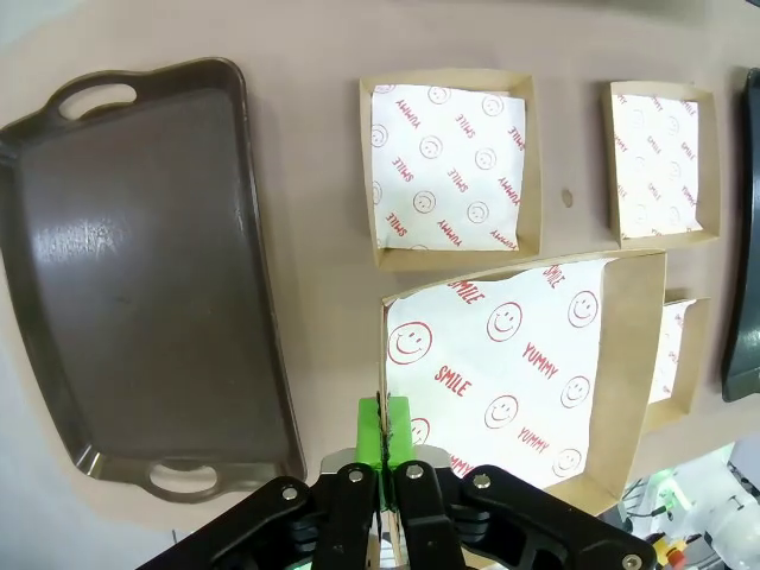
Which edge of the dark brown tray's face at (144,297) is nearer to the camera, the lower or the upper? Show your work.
Normal (right, down, forward): x=0.04, y=0.28, z=-0.96
Result: upper
